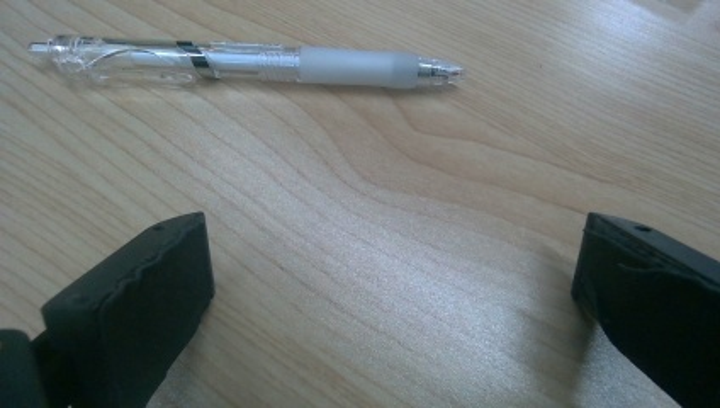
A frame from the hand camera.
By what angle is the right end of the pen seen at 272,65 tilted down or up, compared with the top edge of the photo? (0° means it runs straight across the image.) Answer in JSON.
{"direction": "down", "degrees": 2}
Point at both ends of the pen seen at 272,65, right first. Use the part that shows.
463,71 and 31,58
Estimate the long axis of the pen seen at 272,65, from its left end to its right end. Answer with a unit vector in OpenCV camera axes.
[1.00, 0.05, -0.05]
